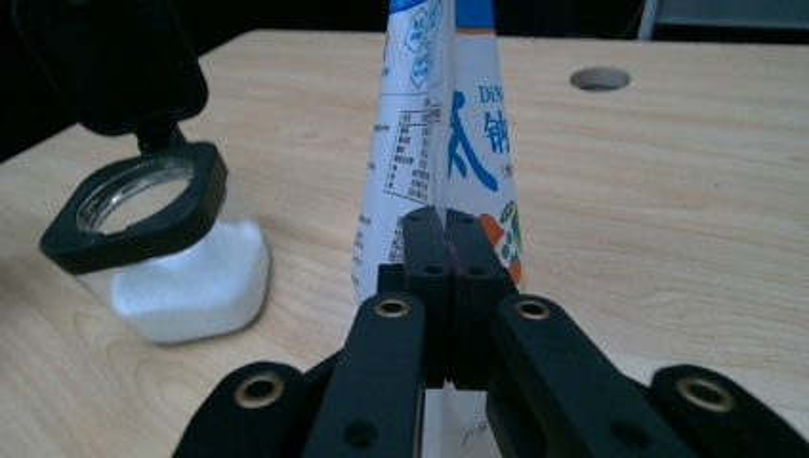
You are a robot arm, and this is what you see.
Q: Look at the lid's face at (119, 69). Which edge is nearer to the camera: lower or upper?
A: upper
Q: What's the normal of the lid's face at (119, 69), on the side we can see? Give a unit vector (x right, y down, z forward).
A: x=0.27, y=0.59, z=-0.76
